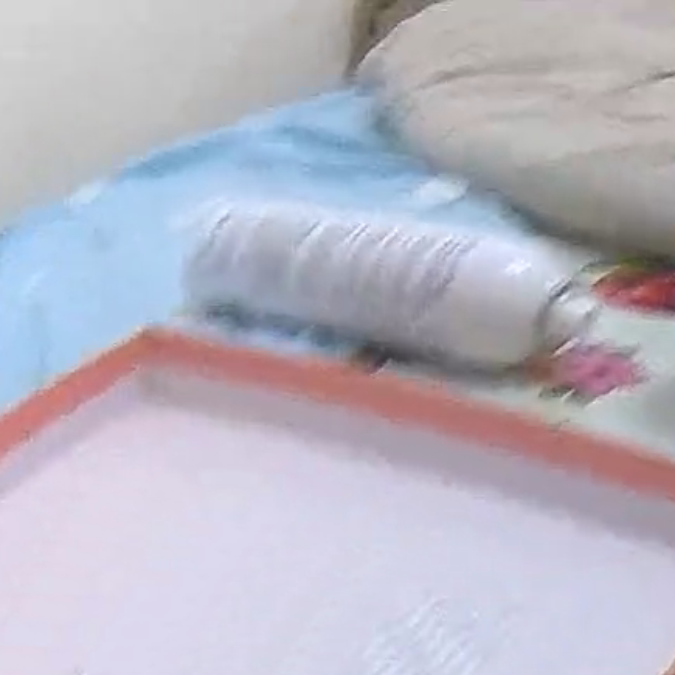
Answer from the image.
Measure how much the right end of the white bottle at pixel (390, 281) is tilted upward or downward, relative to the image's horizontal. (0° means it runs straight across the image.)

12 degrees down

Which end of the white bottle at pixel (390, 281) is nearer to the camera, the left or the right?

right

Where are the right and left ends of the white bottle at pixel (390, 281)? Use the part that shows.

(590, 329) and (191, 248)

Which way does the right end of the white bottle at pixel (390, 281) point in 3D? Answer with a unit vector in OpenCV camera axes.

[0.77, 0.23, -0.59]

